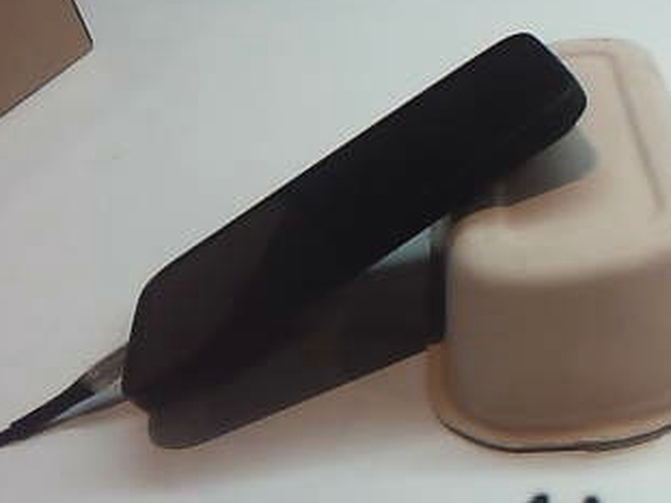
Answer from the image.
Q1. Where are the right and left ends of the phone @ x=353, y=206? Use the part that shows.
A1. x=557, y=55 and x=115, y=381

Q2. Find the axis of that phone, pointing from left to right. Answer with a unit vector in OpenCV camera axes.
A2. [0.78, -0.60, -0.17]

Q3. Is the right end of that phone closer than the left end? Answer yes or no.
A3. Yes.

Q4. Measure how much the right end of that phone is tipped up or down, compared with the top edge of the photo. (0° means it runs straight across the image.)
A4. Up by 36°.

